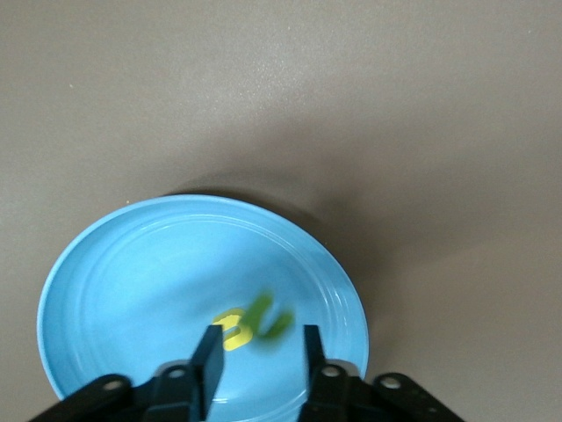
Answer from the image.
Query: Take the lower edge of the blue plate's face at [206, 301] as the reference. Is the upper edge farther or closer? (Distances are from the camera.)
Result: Closer.
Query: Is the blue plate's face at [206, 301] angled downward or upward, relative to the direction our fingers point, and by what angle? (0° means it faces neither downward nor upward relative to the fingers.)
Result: 11° down.
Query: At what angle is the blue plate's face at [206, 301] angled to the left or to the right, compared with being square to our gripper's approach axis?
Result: 1° left.
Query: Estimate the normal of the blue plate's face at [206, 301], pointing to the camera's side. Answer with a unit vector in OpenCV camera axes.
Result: [-0.03, 0.27, -0.96]
